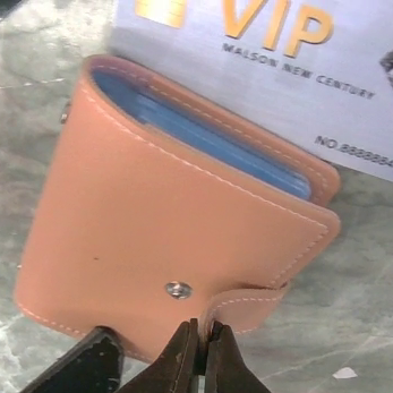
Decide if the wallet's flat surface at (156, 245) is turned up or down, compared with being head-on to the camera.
Down
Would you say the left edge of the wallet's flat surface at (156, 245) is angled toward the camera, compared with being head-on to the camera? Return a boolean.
False
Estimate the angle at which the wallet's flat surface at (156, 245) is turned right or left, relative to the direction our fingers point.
Left by 7°
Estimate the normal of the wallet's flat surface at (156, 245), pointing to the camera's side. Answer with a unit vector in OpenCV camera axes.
[-0.17, 0.64, -0.75]
